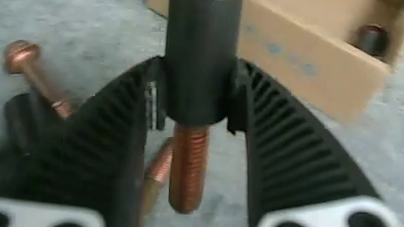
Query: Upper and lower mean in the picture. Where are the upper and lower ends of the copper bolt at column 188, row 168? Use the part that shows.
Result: column 191, row 126 and column 184, row 213
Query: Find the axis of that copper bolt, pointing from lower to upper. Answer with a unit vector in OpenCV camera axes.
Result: x=0.07, y=-0.83, z=-0.55
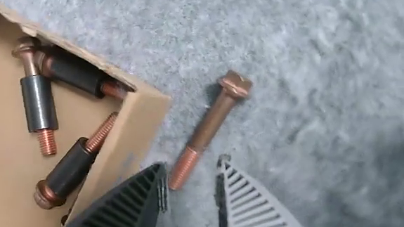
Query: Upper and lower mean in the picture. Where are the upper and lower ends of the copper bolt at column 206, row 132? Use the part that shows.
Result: column 242, row 75 and column 169, row 188
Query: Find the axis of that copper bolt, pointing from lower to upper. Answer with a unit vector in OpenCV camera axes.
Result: x=0.52, y=-0.83, z=-0.23
